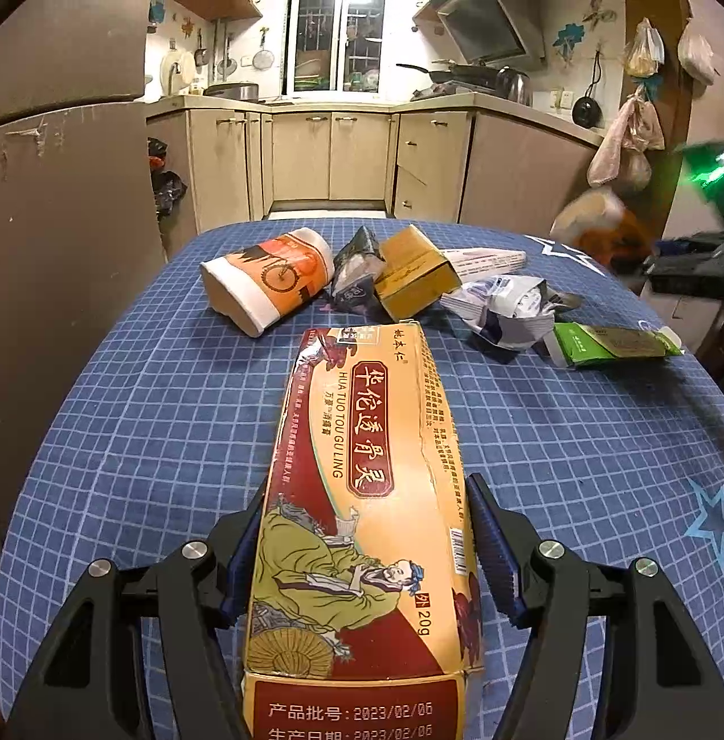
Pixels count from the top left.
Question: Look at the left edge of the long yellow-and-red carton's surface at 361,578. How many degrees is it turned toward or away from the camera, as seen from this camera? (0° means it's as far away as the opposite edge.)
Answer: 5° toward the camera.

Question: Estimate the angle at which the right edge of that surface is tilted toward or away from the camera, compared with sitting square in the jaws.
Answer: 6° away from the camera.

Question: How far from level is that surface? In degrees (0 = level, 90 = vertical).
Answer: 6°.

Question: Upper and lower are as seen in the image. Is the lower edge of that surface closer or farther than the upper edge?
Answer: Closer.

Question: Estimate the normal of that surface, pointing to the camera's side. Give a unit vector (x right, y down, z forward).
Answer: [0.09, -0.80, -0.59]

